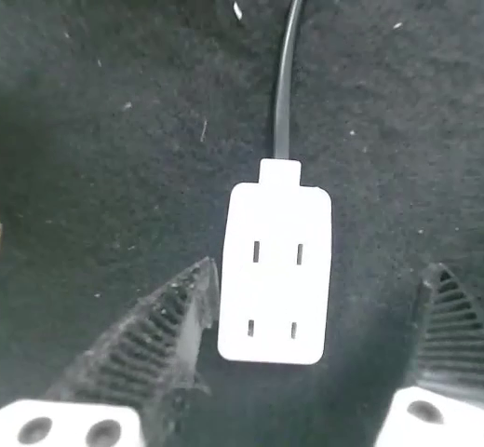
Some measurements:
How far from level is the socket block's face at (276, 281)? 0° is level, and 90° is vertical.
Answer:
5°.
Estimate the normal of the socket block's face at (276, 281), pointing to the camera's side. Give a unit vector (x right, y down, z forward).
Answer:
[-0.05, 0.07, -1.00]
